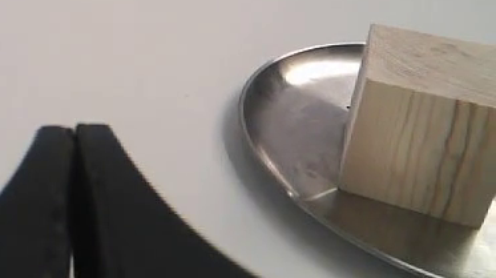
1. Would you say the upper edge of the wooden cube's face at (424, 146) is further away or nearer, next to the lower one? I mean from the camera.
nearer
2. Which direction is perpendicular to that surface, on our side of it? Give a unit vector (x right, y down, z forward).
(-0.26, 0.53, -0.81)
